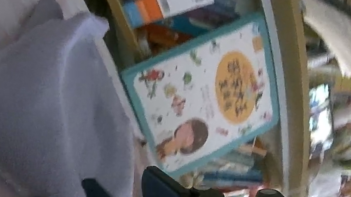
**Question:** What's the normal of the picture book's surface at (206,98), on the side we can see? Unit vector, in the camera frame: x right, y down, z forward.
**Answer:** x=0.37, y=0.36, z=-0.86

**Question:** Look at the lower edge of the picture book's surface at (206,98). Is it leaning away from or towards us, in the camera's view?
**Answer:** away

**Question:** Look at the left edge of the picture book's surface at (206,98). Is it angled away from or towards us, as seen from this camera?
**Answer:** towards

